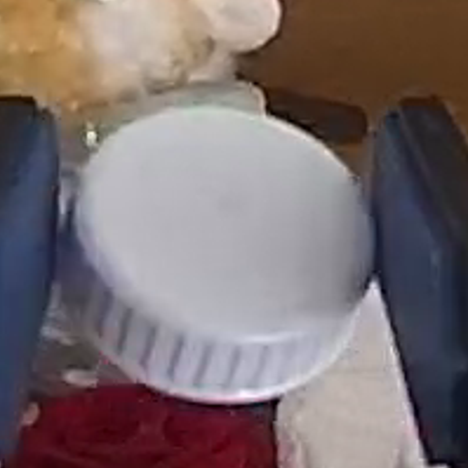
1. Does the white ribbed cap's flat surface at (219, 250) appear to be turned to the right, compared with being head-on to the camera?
yes
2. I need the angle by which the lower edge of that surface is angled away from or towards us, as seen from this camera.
36 degrees towards
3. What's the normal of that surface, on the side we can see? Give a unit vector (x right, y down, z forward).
x=0.16, y=-0.59, z=-0.79
